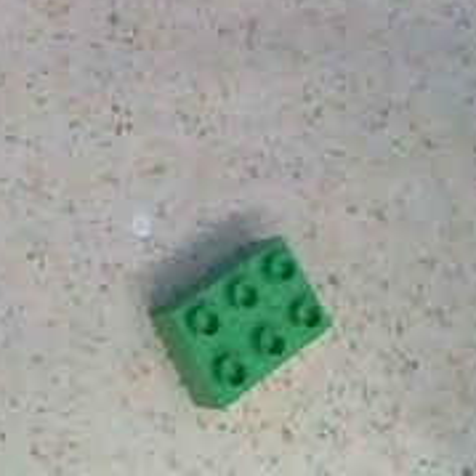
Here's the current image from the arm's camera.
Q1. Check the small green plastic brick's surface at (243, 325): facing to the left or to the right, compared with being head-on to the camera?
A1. right

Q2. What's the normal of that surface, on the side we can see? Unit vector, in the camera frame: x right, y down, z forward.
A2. [0.42, -0.09, -0.90]

